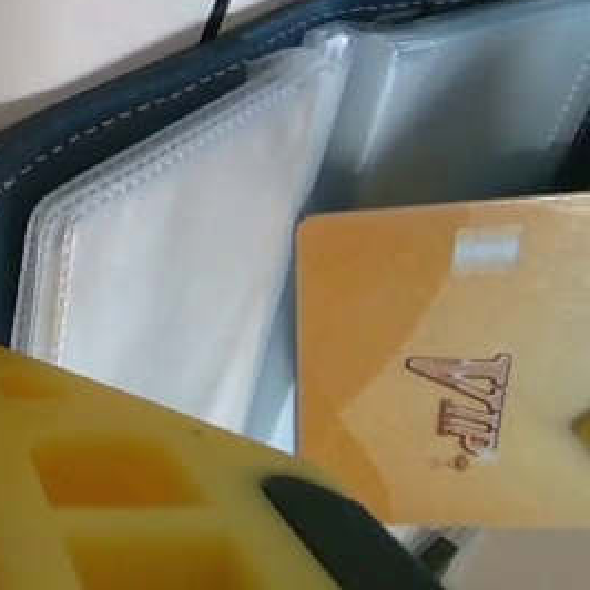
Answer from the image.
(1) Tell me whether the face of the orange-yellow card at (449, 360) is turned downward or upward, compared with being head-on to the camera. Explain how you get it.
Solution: Normal (right, down, forward): (0.24, 0.62, -0.75)
Result: Downward.
